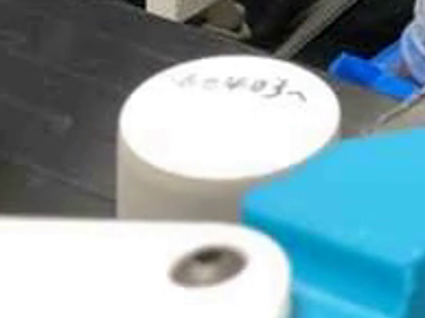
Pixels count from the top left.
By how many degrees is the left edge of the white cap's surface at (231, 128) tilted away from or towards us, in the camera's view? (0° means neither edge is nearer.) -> towards us by 3 degrees
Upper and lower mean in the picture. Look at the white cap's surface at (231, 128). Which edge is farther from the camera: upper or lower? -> the upper edge
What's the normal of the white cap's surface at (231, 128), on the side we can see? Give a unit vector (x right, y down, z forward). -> (0.02, -0.77, -0.63)
